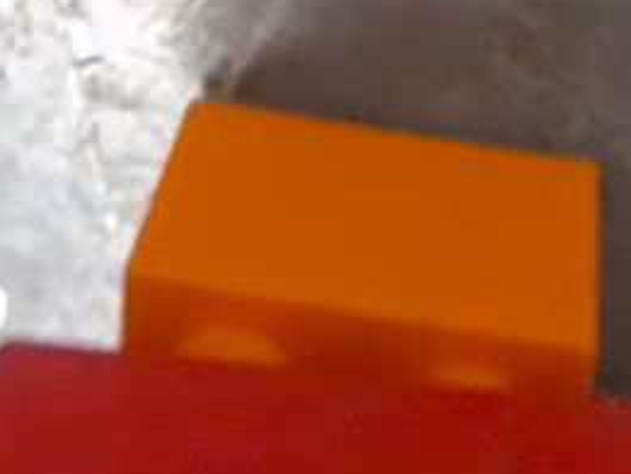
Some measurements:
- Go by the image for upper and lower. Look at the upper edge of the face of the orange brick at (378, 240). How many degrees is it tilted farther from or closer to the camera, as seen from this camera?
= 53° farther from the camera.
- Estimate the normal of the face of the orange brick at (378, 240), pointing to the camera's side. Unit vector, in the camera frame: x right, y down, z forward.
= (0.07, -0.80, -0.59)
